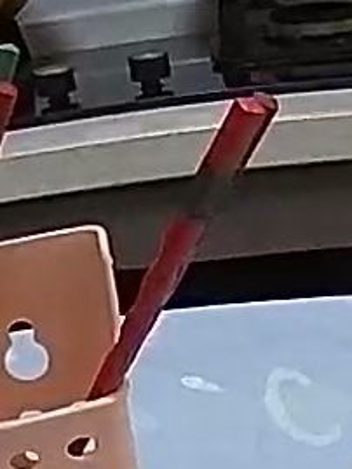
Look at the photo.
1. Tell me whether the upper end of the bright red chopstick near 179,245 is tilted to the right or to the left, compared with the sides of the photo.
right
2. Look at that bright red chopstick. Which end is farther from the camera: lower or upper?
lower
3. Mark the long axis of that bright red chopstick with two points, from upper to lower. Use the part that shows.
263,91 and 97,400
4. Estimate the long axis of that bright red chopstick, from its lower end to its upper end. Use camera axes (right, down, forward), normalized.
[0.39, -0.75, -0.54]
